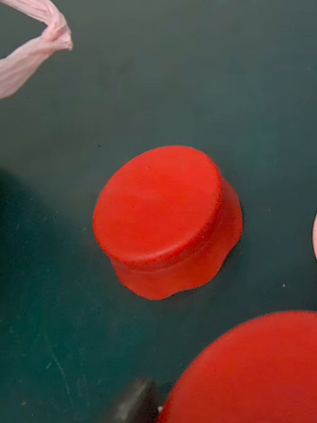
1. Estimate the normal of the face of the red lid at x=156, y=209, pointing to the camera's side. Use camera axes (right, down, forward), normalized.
(-0.32, -0.55, -0.77)
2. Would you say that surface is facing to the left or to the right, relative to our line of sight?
to the left
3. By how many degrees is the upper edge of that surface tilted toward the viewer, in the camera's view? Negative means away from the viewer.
-36
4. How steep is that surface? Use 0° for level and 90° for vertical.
5 deg
